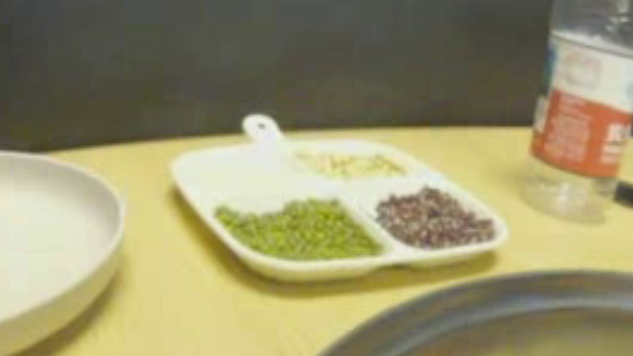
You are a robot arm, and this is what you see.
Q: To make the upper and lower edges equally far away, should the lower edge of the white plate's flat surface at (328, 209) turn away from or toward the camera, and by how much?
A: Turn it away from the camera by 63°.
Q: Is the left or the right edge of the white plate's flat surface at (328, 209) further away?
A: Right.
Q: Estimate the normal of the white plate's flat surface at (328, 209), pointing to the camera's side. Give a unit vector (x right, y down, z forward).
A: (0.10, -0.91, -0.41)
